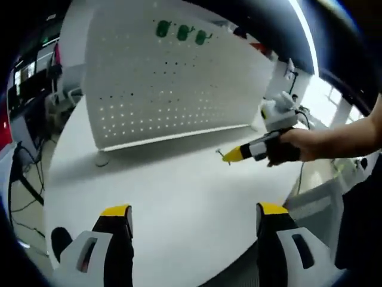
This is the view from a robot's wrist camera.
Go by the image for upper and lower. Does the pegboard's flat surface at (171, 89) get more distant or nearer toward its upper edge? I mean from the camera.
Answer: Nearer
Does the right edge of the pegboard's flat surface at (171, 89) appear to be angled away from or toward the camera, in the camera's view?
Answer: Away from the camera
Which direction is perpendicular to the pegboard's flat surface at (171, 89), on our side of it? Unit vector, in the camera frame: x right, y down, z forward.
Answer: (0.50, 0.60, -0.62)
